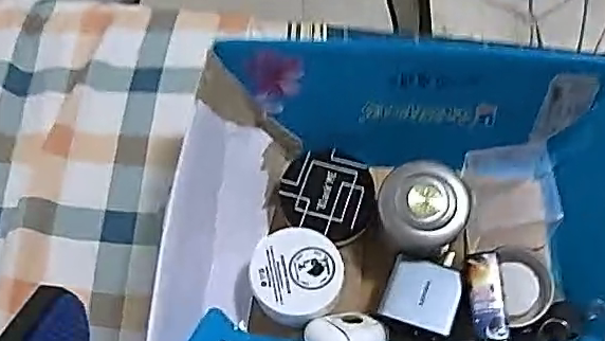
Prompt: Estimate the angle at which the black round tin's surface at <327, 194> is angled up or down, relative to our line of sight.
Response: up by 22 deg

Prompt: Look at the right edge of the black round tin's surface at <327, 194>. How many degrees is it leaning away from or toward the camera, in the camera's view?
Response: toward the camera by 3 deg

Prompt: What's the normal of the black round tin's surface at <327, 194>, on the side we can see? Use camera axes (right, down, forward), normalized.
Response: x=-0.09, y=-0.41, z=-0.91

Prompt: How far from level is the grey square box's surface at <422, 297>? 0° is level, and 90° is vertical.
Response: 3 deg

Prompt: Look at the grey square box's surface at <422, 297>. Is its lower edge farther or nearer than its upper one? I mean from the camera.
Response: nearer

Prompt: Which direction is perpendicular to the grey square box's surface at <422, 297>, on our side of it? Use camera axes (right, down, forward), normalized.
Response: x=-0.06, y=-0.49, z=-0.87

